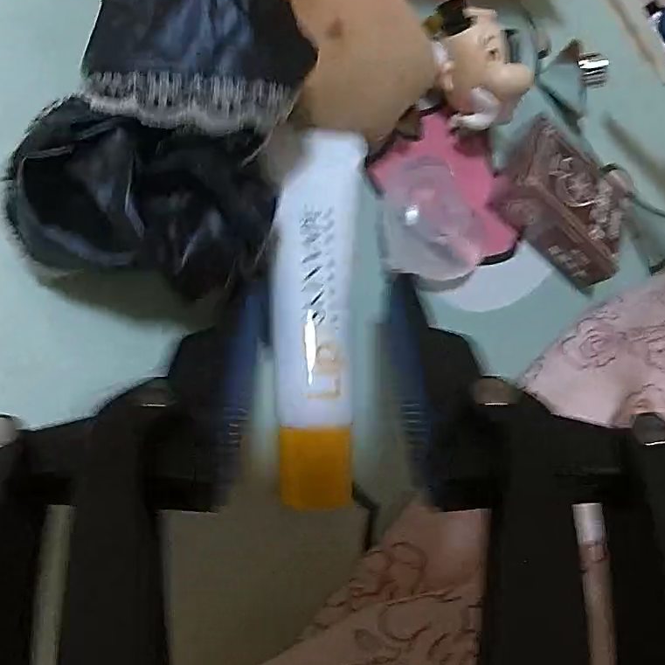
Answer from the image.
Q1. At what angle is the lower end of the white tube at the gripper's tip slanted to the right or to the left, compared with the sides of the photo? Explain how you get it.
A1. Ends: lower (308, 510); upper (322, 130)
Result: to the left by 2 deg

